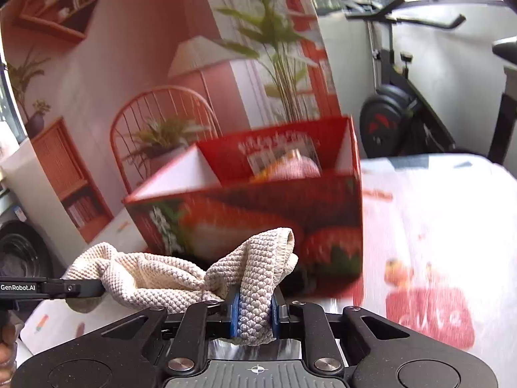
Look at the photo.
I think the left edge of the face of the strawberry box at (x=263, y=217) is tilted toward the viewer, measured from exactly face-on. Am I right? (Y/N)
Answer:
N
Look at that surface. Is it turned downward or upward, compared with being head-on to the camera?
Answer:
Downward.
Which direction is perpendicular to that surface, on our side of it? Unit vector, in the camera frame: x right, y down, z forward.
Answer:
[-0.30, 0.50, -0.81]
